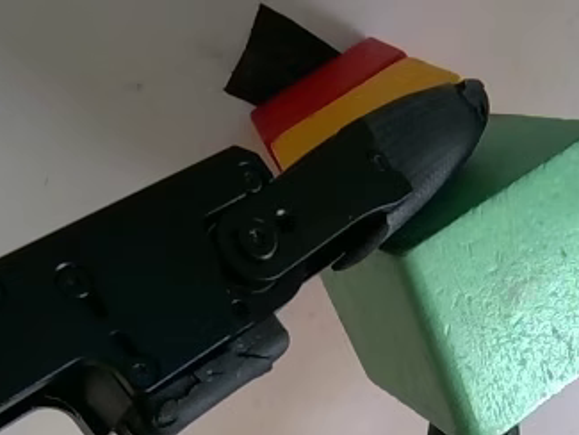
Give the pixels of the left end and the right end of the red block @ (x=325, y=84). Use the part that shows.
(x=255, y=128) and (x=398, y=39)
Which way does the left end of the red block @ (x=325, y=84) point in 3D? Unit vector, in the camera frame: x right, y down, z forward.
x=-0.86, y=0.51, z=0.03
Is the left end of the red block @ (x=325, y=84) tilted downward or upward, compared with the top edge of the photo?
down
